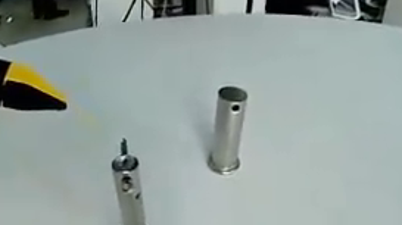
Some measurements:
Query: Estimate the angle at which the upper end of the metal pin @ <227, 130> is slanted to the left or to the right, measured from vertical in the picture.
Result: 7° right.
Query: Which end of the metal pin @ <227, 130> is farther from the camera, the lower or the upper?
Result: Lower.
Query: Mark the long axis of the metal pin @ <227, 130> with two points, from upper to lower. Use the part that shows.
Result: <233, 87> and <222, 174>
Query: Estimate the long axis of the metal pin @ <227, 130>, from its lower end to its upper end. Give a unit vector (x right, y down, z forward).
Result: x=0.05, y=-0.83, z=-0.55
